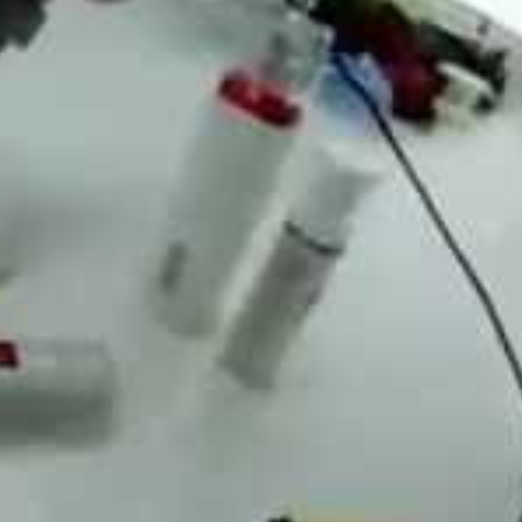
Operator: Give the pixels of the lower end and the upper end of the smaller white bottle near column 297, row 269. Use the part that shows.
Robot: column 236, row 379 and column 351, row 155
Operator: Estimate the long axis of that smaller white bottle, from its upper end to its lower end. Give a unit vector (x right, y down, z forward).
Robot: x=-0.42, y=0.83, z=0.37
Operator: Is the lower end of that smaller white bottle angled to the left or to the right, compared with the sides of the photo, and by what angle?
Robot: 27 degrees left
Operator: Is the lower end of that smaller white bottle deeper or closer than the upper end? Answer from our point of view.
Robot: deeper
